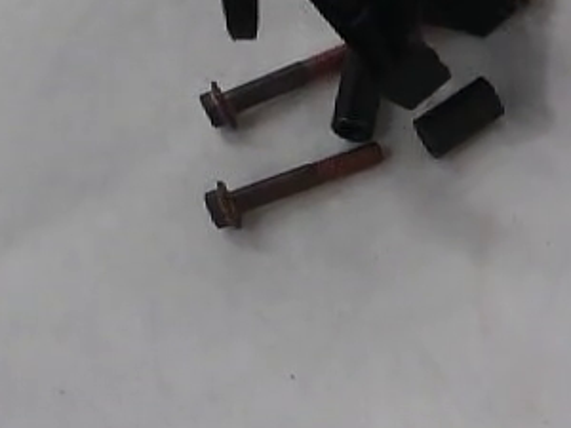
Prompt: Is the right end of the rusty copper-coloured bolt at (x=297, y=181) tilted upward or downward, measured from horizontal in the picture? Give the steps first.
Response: Ends: right (x=383, y=150); left (x=209, y=212)
Result: up

